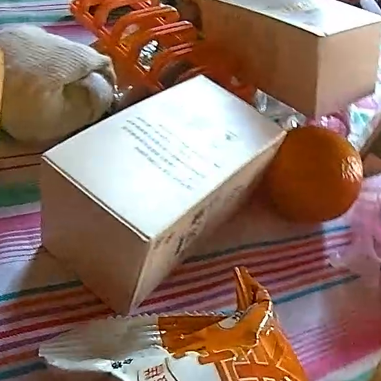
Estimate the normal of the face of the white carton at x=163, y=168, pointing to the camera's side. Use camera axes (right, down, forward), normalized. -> x=0.28, y=-0.66, z=-0.70
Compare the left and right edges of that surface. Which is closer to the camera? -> the left edge
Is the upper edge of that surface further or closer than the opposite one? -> further
